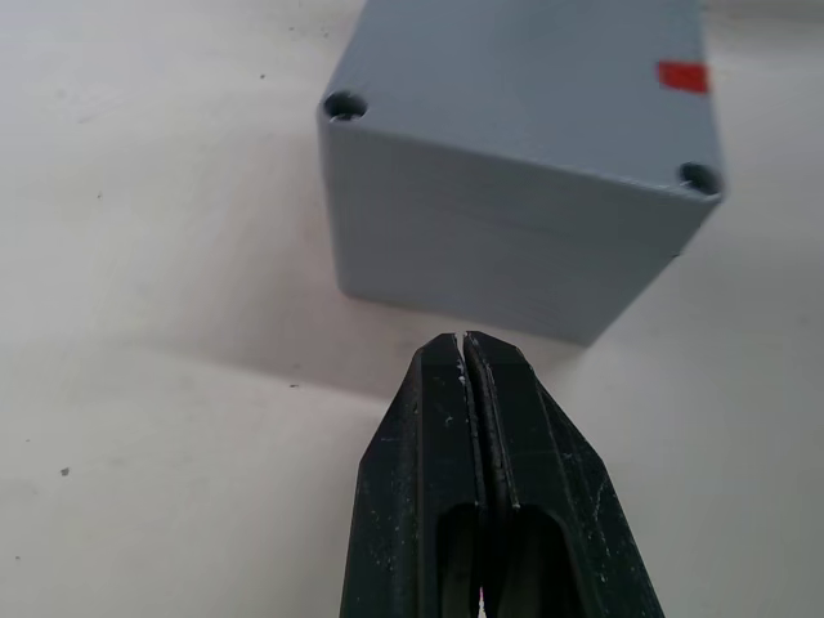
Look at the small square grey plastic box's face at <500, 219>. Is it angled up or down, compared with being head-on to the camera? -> down
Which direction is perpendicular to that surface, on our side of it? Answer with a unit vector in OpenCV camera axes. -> x=-0.19, y=0.84, z=-0.50
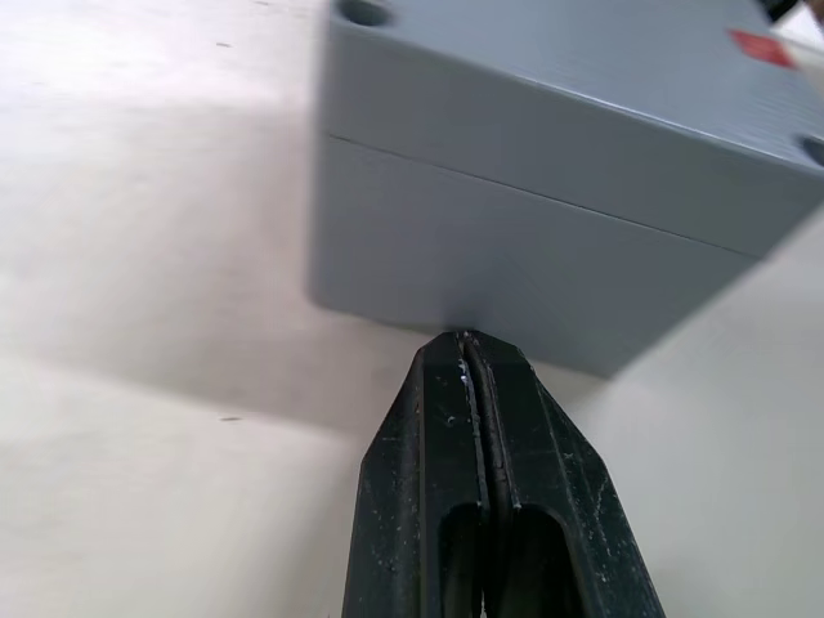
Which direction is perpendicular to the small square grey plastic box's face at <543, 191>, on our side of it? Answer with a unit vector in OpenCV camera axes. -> x=-0.11, y=0.77, z=-0.63
